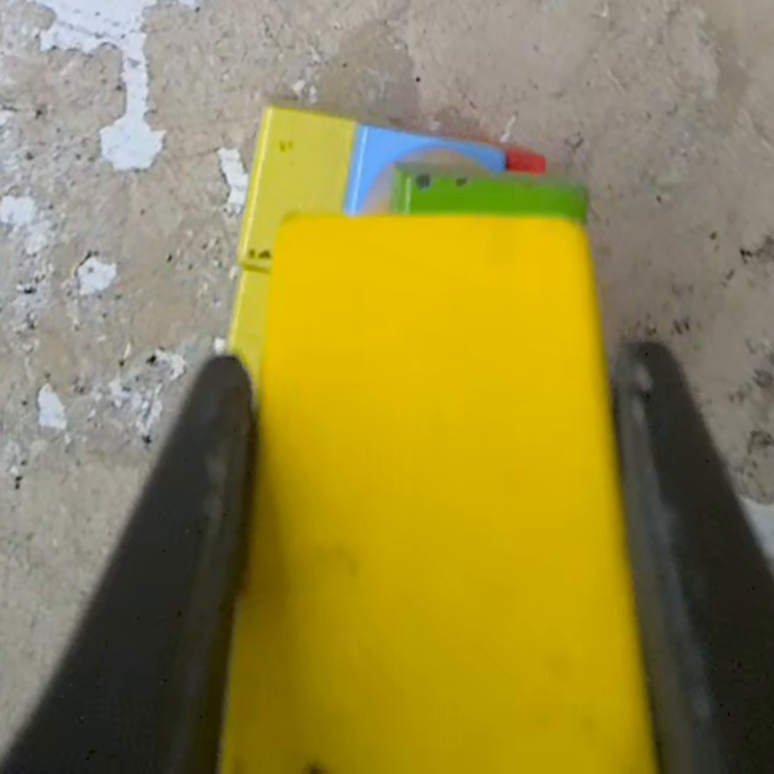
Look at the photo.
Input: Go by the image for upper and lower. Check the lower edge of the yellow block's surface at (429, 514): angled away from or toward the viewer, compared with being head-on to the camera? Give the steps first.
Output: Normal (right, down, forward): (-0.07, -0.30, -0.95)
Result: Toward the viewer
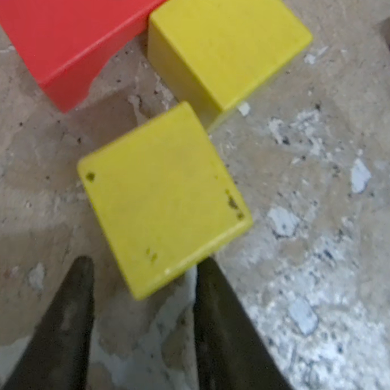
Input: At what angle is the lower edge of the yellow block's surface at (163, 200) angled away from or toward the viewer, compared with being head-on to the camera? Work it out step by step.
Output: Normal (right, down, forward): (0.11, -0.06, -0.99)
Result: 3 degrees toward the viewer
